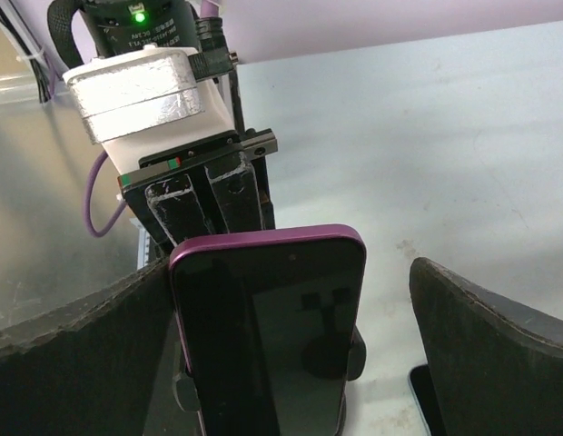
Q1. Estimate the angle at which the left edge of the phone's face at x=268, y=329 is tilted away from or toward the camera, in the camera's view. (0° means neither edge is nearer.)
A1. Toward by 8°.

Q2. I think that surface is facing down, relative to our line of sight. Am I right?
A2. Yes.

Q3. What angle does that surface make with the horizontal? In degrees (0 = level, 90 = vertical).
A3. 62°.

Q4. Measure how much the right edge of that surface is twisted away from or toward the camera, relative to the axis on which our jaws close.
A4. Away by 10°.

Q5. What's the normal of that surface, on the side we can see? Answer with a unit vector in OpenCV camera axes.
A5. x=0.13, y=0.44, z=-0.89

